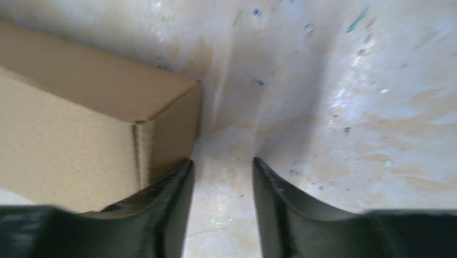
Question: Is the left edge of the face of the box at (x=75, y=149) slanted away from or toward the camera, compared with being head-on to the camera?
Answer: Away.

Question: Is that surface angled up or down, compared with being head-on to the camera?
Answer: Down.

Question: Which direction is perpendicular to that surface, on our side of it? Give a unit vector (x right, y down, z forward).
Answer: x=-0.30, y=0.45, z=-0.84

